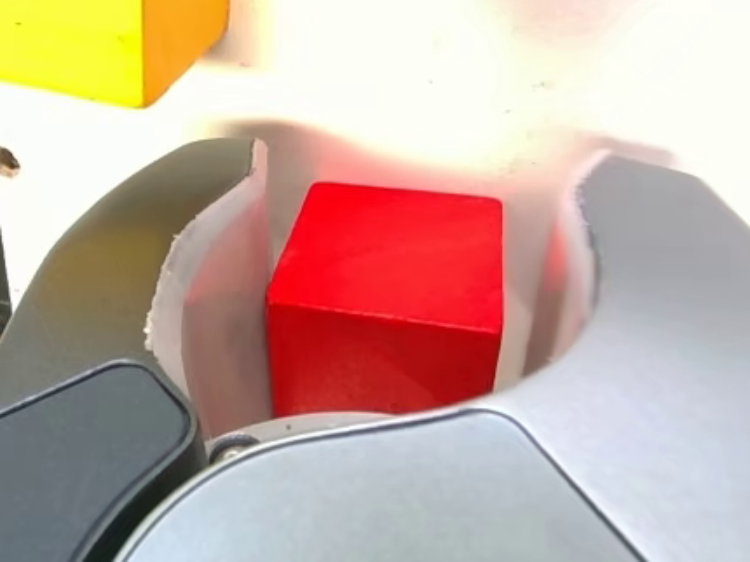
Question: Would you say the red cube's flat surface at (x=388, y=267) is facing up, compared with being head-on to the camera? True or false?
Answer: true

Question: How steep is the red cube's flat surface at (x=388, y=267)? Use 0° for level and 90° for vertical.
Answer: 89°

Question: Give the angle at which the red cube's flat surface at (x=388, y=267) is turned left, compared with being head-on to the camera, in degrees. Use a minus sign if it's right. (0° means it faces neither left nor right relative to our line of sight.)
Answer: -5

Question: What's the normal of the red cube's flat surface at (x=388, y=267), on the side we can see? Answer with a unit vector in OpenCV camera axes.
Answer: x=0.04, y=-0.76, z=-0.65

